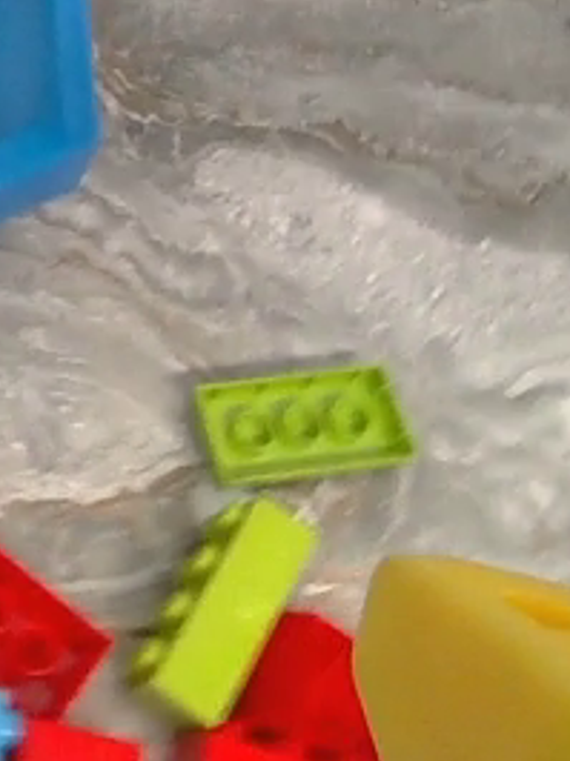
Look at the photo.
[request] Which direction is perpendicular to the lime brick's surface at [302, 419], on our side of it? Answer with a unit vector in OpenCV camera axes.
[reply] [0.37, -0.35, -0.86]
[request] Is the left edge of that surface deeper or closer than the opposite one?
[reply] closer
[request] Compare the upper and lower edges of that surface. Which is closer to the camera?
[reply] lower
